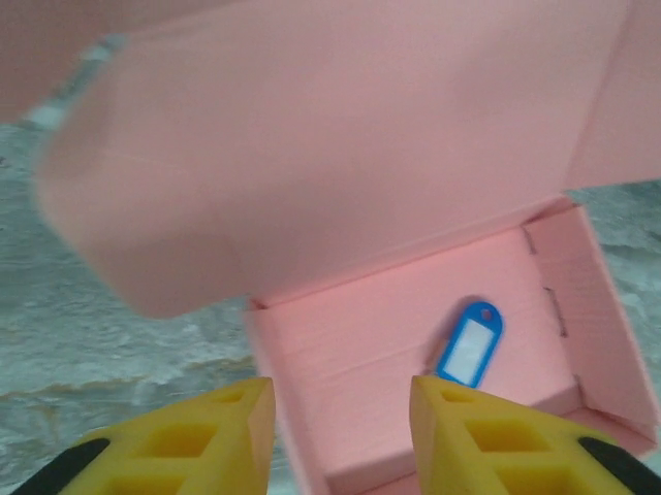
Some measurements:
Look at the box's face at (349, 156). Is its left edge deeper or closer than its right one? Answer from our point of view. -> Closer.
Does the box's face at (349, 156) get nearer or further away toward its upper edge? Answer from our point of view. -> Nearer.
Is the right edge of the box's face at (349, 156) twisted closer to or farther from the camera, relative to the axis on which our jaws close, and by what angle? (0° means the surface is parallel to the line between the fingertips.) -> 19° farther.
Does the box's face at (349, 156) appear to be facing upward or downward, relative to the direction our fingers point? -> Down.
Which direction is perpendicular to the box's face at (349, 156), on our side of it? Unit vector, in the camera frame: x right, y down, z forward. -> (0.31, 0.70, -0.65)
